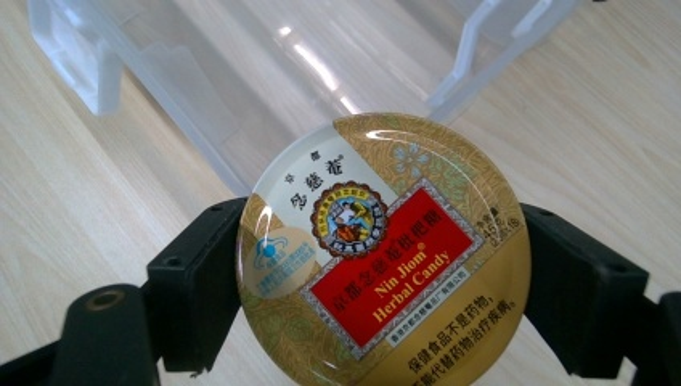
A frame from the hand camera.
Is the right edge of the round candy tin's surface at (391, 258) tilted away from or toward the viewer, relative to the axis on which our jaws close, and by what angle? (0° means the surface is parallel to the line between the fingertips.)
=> 2° toward the viewer
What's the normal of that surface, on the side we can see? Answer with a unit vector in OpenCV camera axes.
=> x=-0.03, y=-0.11, z=-0.99
